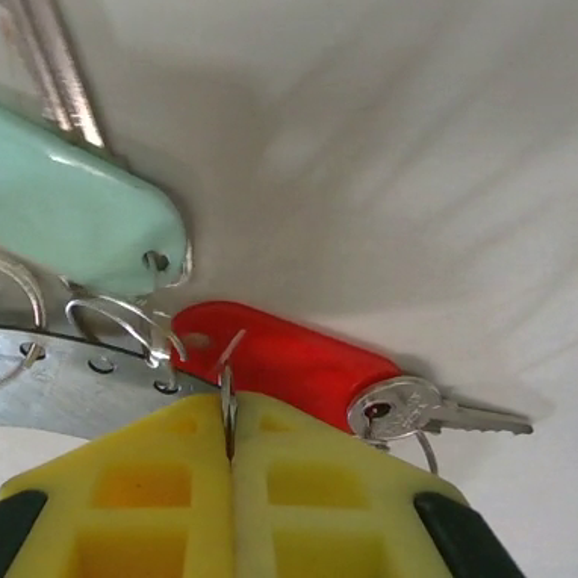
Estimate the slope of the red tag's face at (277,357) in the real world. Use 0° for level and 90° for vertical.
3 degrees

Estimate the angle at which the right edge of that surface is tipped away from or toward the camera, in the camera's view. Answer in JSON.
{"direction": "away", "degrees": 6}

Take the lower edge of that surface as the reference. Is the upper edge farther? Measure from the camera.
no

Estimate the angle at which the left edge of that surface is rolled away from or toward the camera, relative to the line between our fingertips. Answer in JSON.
{"direction": "toward", "degrees": 1}

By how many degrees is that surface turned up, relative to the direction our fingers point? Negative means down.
-4

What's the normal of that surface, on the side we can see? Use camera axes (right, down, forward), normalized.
x=0.09, y=0.62, z=-0.78

